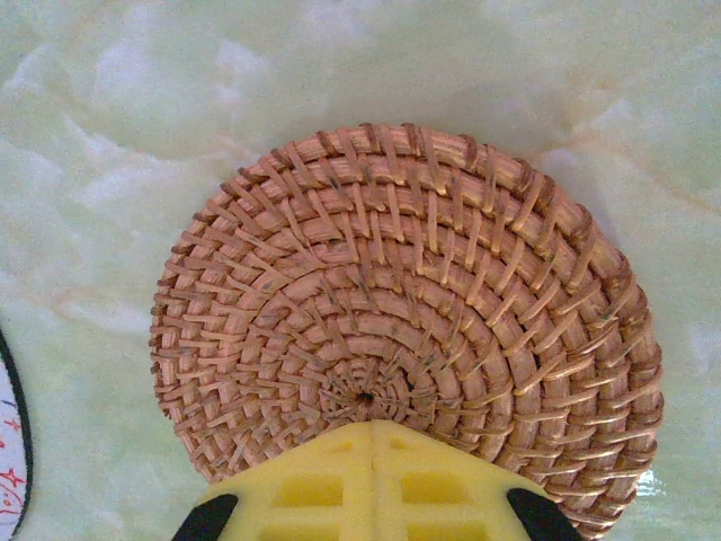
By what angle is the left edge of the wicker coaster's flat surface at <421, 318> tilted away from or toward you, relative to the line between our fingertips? 14 degrees away.
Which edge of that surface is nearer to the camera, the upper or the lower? Upper.
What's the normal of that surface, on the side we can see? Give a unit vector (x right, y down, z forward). [-0.26, 0.25, -0.93]
